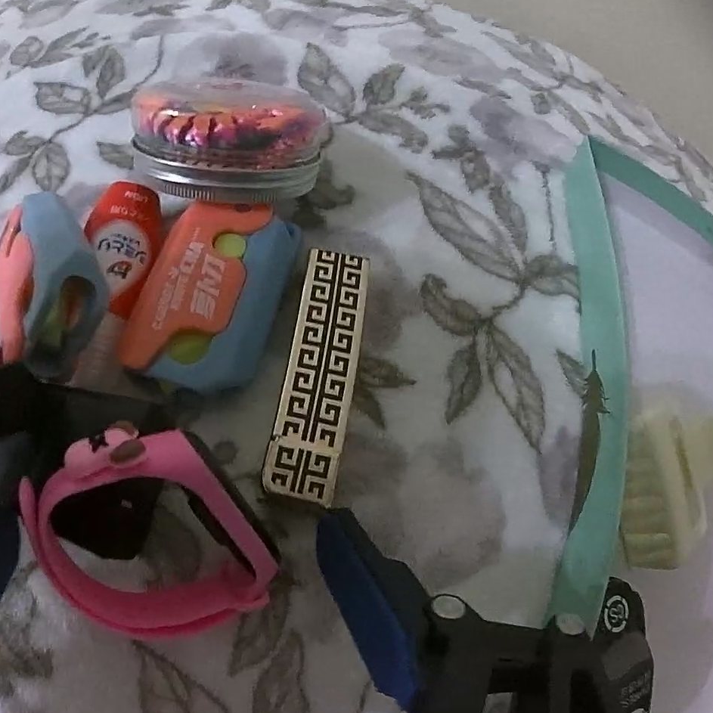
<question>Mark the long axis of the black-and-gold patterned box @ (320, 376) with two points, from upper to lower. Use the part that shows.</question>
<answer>(339, 251) and (292, 500)</answer>
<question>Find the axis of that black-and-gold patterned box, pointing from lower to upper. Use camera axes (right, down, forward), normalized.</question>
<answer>[0.14, -0.90, 0.42]</answer>
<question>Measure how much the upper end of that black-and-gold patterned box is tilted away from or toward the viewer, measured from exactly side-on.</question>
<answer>23° away</answer>
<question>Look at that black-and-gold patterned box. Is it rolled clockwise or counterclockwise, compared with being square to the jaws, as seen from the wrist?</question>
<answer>CW</answer>
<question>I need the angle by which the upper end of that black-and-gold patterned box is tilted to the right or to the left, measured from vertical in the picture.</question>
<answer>11° right</answer>
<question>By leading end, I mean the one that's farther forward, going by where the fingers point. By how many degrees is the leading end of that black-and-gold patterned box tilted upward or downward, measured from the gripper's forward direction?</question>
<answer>59° up</answer>
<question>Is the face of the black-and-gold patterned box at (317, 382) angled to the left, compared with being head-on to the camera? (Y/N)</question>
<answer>N</answer>
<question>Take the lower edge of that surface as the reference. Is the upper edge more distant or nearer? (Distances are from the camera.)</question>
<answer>more distant</answer>
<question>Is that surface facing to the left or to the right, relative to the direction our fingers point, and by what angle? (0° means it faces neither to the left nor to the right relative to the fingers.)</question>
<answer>12° left</answer>
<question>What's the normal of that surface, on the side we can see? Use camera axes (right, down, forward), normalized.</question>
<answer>[0.21, -0.38, -0.90]</answer>
